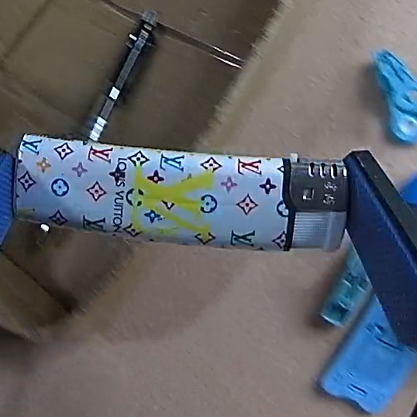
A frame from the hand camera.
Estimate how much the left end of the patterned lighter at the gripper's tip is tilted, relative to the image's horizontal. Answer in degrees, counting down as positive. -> -6
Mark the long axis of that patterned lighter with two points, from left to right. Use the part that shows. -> (14,173) and (347,210)
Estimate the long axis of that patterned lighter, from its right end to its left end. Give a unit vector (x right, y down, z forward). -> x=-0.99, y=-0.10, z=-0.01
